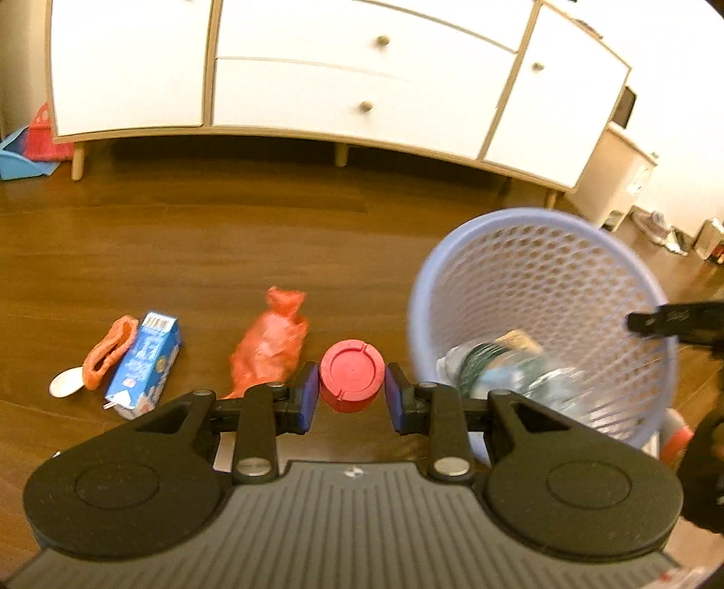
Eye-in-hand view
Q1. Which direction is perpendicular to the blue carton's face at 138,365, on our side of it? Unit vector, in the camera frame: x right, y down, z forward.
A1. (0.26, -0.67, -0.69)

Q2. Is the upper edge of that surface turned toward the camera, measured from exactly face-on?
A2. no

